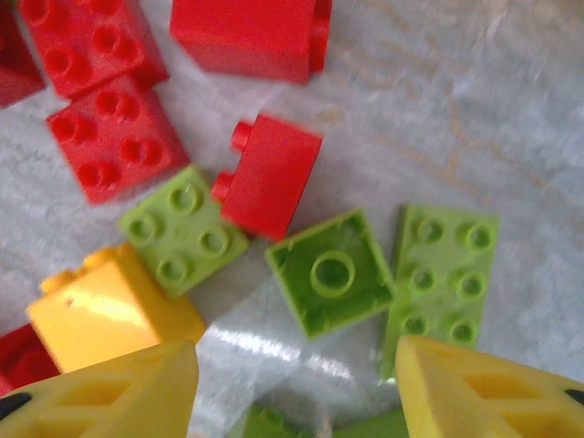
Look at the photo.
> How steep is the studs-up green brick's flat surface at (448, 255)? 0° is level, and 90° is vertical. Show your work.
Normal (right, down, forward): [-0.10, 0.06, -0.99]
Up: [-0.04, 0.09, -1.00]
Result: 4°
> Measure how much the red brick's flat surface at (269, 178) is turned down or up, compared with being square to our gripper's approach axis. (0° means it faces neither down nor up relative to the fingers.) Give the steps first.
Normal (right, down, forward): [-0.06, 0.07, -1.00]
Fingers: [0.00, -0.43, 0.91]
Result: 21° up
